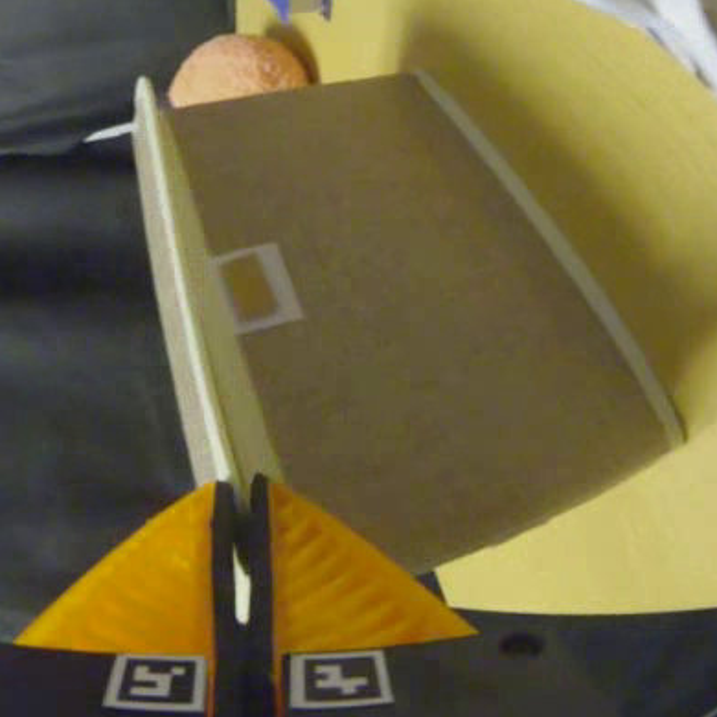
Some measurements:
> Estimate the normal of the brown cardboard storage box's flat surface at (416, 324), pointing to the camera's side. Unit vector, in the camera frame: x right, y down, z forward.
x=0.16, y=-0.43, z=-0.89
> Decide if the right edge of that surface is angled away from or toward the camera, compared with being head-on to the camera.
away from the camera
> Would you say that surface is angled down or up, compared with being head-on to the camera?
up
